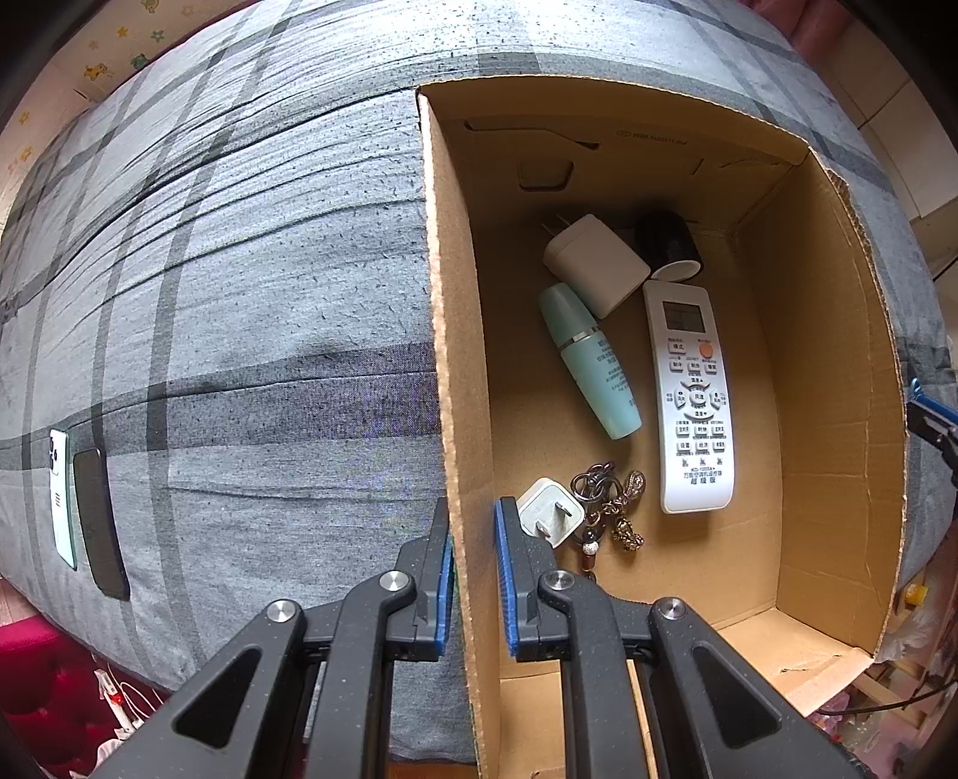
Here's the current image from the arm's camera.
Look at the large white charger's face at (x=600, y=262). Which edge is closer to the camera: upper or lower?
The lower edge.
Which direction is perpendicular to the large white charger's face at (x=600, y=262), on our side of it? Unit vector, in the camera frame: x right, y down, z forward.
x=-0.06, y=-0.11, z=-0.99
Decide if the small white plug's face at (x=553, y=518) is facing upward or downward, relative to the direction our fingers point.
Upward.
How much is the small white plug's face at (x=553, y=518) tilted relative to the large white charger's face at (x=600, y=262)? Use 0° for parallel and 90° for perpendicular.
6 degrees.
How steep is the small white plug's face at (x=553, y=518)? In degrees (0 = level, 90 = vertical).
5 degrees.
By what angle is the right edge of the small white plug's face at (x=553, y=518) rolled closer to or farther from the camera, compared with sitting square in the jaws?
1 degree farther from the camera.
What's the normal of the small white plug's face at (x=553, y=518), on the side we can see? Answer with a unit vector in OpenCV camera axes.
x=0.05, y=-0.14, z=-0.99
